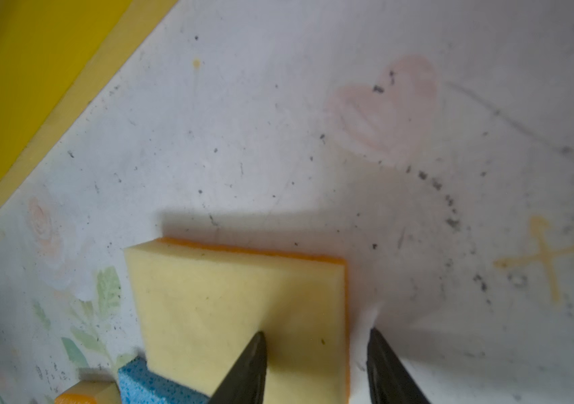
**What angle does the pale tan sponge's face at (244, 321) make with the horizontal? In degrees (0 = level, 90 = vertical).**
2 degrees

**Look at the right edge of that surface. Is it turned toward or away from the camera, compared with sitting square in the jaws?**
toward the camera

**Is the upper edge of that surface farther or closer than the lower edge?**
closer

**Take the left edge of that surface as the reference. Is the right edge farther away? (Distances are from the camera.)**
no

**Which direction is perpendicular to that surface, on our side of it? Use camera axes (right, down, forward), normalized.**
[-0.47, 0.14, -0.87]

